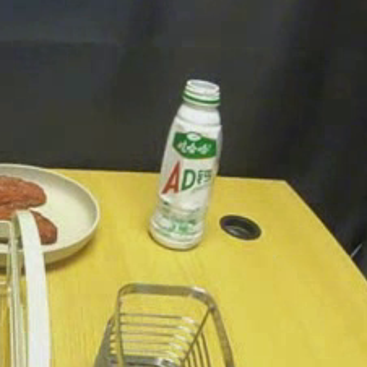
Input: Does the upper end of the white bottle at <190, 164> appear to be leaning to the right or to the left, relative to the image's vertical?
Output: right
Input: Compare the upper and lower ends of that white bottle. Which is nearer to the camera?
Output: upper
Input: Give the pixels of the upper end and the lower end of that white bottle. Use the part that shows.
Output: <201, 79> and <171, 247>
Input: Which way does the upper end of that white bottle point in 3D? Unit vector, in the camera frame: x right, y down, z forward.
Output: [0.19, -0.93, -0.31]
